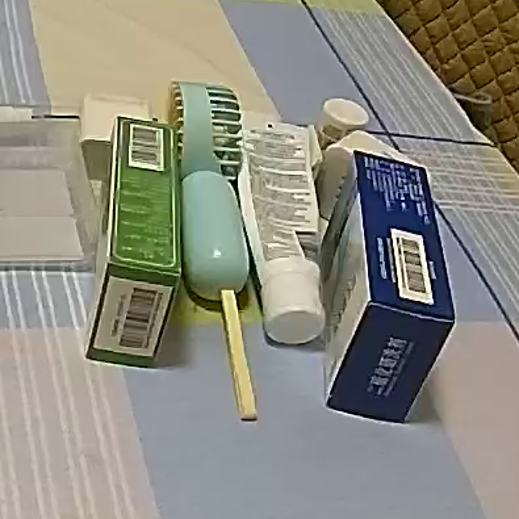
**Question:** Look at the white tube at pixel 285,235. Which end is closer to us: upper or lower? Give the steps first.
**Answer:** Ends: upper 275,123; lower 293,347
Axis, lower to upper (right, down, forward): [-0.03, -0.70, 0.71]
Result: The lower end.

